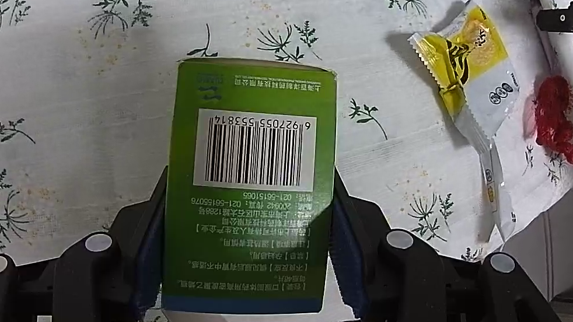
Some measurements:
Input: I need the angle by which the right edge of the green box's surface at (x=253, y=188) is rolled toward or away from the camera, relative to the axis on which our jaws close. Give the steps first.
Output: Normal (right, down, forward): x=0.21, y=-0.01, z=-0.98
Line between the fingertips: x=0.99, y=-0.01, z=0.12
Result: 5 degrees away.
